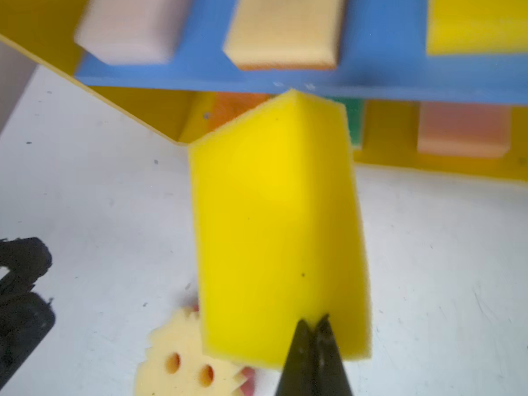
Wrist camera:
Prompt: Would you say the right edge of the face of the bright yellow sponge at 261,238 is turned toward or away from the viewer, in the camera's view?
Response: toward

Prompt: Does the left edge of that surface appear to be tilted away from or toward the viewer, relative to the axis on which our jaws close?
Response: away

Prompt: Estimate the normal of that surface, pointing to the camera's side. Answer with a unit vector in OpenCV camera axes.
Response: (-0.75, 0.05, -0.66)

